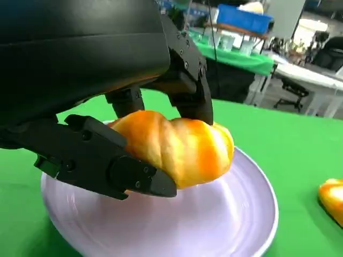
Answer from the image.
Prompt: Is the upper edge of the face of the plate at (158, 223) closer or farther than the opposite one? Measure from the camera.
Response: farther

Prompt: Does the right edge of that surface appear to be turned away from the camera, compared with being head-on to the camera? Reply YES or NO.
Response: YES

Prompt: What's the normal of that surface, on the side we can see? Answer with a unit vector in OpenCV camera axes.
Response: [0.19, -0.87, -0.45]

